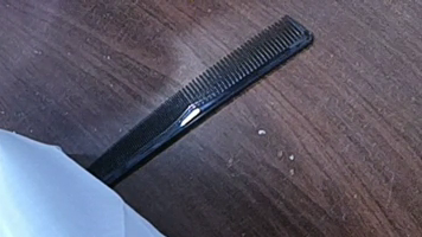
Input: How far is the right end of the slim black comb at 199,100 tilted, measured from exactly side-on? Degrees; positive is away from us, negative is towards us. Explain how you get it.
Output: Ends: right 304,23; left 97,179
Axis, left to right (right, down, forward): (0.80, -0.60, 0.02)
Result: 1
